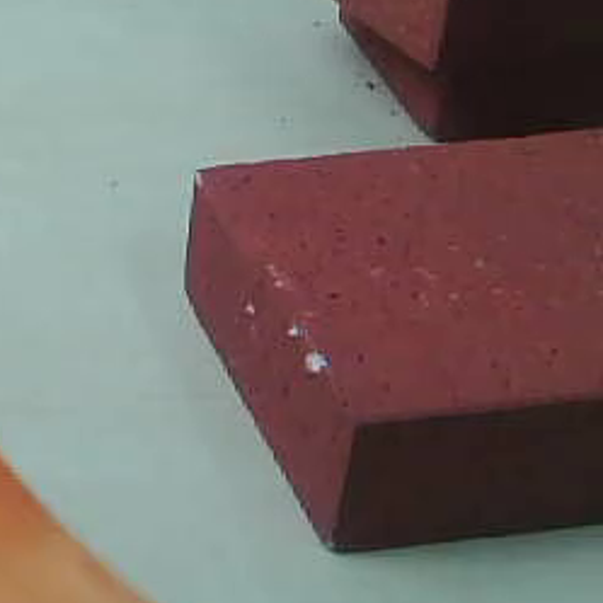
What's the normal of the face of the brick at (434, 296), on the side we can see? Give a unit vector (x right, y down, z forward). (0.15, -0.79, -0.59)
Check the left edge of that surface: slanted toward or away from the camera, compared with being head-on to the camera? toward the camera
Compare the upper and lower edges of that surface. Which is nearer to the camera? the lower edge
